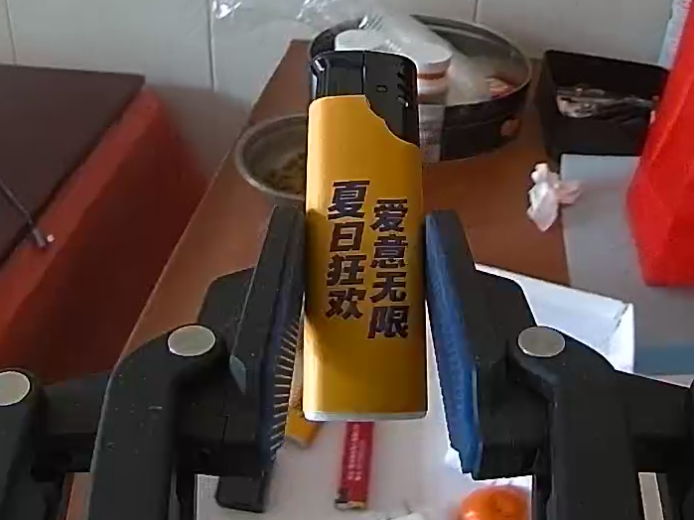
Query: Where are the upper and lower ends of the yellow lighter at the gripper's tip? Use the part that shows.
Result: 360,37 and 367,423
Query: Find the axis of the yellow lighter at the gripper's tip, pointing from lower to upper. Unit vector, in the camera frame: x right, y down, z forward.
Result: [-0.01, -0.99, 0.17]
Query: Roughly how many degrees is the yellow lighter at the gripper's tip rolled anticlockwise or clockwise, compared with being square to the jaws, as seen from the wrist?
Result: 1° anticlockwise
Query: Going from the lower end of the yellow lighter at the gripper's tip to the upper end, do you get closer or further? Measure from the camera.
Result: further
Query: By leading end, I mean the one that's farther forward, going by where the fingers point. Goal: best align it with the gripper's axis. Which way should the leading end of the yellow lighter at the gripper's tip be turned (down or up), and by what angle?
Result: turn it 49° down
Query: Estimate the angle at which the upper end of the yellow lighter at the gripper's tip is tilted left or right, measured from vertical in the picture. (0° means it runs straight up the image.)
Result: 1° left
